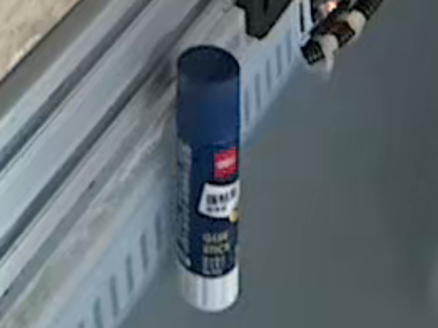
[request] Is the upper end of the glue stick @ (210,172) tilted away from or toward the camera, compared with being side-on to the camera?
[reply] toward the camera
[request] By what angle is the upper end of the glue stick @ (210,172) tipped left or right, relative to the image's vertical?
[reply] 0 degrees
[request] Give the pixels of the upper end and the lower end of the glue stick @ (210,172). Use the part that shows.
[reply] (209,45) and (211,311)
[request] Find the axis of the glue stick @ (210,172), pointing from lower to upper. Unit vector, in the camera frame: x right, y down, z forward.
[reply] [0.03, -0.82, -0.58]
